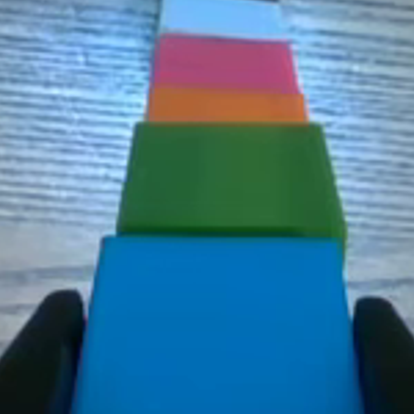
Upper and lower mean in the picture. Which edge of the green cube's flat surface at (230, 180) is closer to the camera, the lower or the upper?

lower

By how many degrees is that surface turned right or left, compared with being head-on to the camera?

0 degrees

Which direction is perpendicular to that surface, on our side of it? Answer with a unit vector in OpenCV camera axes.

(-0.01, -0.76, -0.65)

